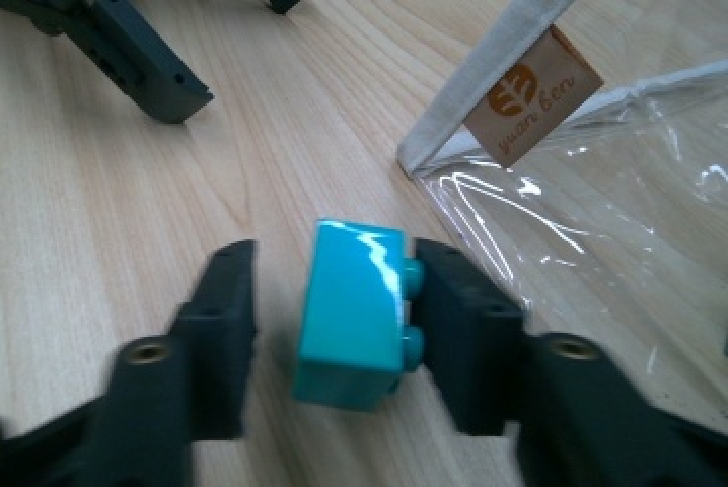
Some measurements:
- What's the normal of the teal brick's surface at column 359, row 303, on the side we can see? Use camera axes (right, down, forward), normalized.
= x=0.15, y=-0.55, z=-0.82
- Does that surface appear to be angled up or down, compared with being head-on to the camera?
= Up.
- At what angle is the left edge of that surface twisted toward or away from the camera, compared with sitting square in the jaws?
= 1 deg toward.
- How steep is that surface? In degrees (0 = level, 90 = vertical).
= 1 deg.
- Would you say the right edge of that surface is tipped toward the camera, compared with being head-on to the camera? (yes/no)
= No.
